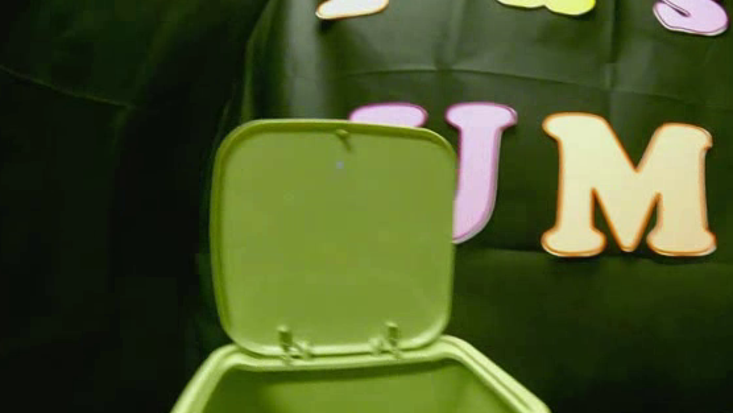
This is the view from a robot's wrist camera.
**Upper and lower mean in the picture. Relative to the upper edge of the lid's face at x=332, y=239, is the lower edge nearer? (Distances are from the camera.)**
no

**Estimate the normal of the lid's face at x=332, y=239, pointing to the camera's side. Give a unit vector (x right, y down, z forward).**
[0.05, 0.08, -1.00]

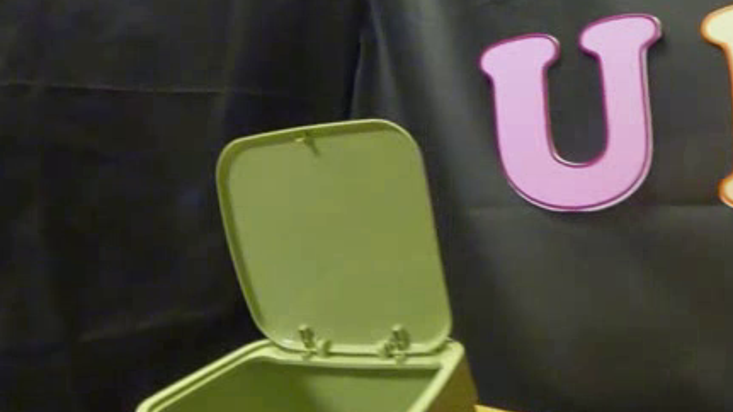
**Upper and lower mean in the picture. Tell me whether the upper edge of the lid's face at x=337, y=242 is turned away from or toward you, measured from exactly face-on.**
toward

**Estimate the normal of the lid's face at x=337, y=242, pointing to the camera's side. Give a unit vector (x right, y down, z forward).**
[-0.39, 0.23, -0.89]

